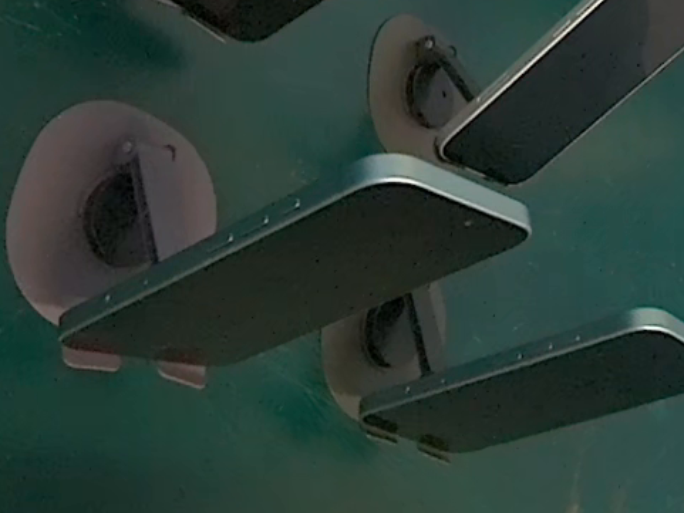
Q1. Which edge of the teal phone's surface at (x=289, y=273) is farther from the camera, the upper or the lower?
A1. Lower

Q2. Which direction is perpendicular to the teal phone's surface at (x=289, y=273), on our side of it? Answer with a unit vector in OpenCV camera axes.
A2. x=0.08, y=0.93, z=-0.37

